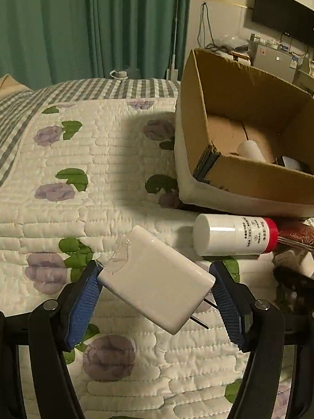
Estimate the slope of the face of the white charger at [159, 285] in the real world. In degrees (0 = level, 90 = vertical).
19°.

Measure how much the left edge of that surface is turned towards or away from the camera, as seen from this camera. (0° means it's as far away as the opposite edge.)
Away from the camera by 3°.

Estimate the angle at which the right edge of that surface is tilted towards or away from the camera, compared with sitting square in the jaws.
Towards the camera by 5°.

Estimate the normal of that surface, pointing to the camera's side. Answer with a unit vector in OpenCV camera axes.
x=-0.06, y=-0.27, z=-0.96

